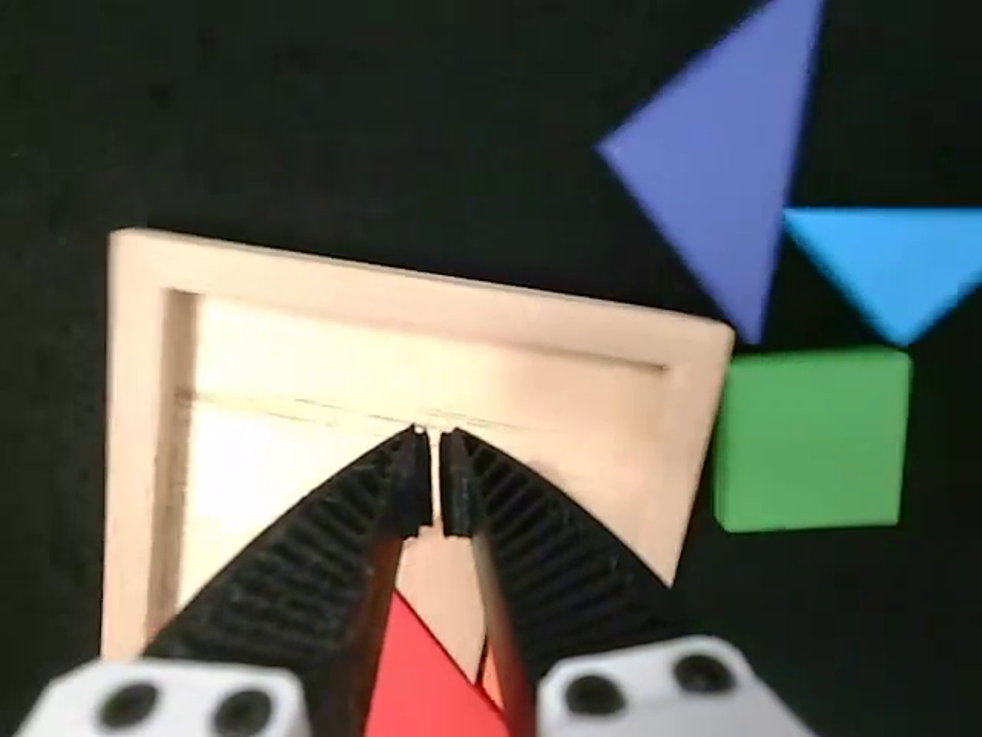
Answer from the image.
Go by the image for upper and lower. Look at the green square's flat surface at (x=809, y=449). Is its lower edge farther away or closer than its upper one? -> Farther away.
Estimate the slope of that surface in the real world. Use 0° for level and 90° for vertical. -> 2 deg.
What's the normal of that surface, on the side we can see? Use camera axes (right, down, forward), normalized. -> x=-0.02, y=0.28, z=-0.96
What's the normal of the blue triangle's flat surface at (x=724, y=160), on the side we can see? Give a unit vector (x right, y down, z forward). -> x=-0.03, y=0.25, z=-0.97
